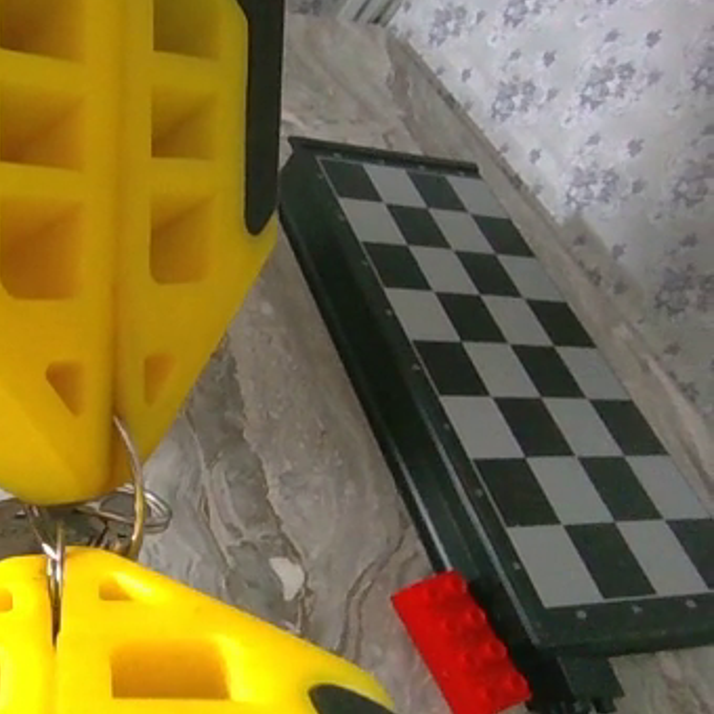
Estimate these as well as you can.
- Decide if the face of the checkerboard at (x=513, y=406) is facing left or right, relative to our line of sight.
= Right.
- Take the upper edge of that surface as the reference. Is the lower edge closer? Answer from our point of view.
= Yep.
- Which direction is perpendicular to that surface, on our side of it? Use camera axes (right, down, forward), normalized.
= (0.54, -0.56, -0.63)
